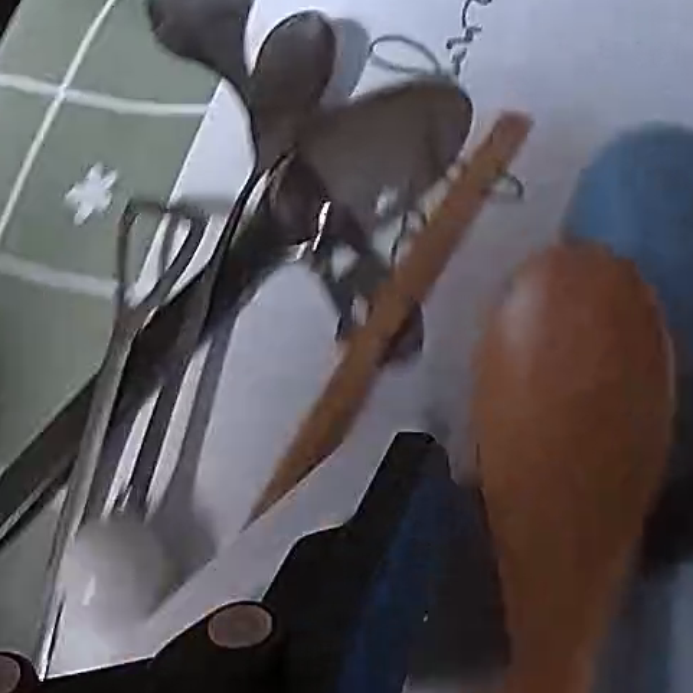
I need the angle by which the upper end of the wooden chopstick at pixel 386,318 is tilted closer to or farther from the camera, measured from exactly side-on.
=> farther from the camera by 11 degrees
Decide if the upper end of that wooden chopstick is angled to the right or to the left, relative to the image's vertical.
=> to the right
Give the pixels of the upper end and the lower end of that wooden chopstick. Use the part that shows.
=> 519,111 and 262,528
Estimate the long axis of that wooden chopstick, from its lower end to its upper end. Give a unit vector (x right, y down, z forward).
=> [0.53, -0.84, 0.13]
